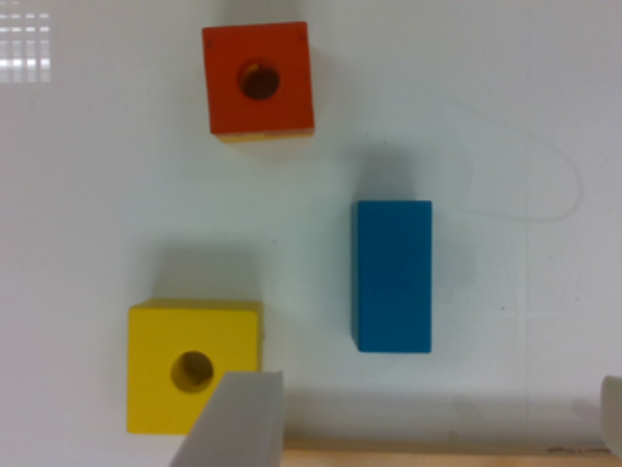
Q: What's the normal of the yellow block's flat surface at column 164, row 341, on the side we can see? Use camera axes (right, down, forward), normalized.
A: x=-0.02, y=0.03, z=-1.00
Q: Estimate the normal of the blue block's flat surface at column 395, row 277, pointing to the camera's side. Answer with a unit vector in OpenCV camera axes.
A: x=-0.02, y=0.05, z=-1.00
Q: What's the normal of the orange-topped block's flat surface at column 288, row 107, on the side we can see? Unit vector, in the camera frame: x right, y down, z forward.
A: x=-0.01, y=0.05, z=-1.00
